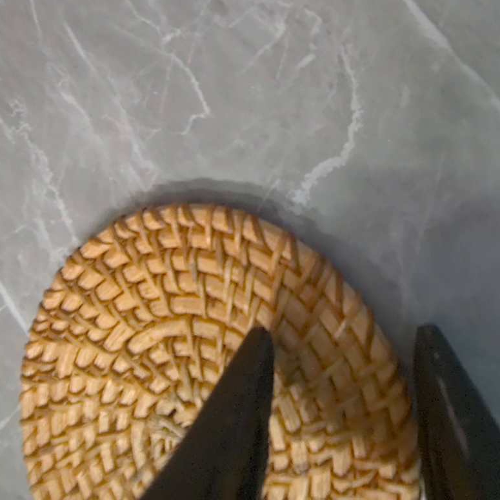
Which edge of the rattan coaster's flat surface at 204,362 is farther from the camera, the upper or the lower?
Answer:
The lower edge
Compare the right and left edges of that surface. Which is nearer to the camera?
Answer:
The right edge
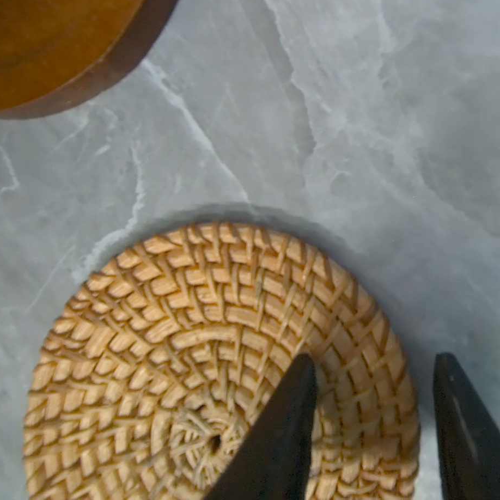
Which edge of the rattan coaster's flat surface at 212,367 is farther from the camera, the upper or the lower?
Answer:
The lower edge
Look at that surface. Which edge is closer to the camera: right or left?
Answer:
The right edge
